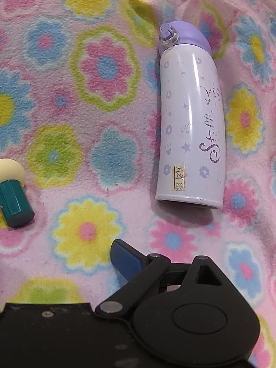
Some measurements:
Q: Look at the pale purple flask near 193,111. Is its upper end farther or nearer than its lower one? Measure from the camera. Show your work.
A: Ends: upper 179,20; lower 188,204
Axis, lower to upper (right, down, forward): (0.14, -0.98, 0.13)
Result: farther
